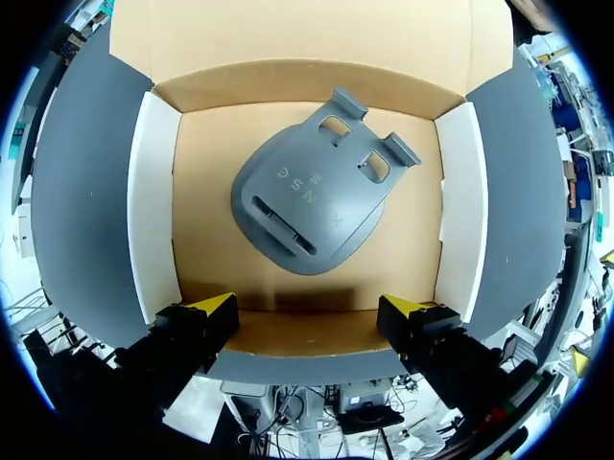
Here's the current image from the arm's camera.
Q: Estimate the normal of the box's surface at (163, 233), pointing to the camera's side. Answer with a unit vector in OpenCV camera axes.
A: (0.99, 0.06, -0.14)
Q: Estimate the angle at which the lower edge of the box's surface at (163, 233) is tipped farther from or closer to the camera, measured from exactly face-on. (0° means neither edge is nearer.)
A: Farther by 6°
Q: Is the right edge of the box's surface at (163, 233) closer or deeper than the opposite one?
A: Deeper
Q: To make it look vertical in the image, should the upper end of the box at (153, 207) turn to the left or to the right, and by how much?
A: 0°
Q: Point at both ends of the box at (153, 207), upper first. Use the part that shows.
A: (168, 94) and (169, 320)
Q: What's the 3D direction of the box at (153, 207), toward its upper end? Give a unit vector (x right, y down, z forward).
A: (0.03, -0.99, -0.13)
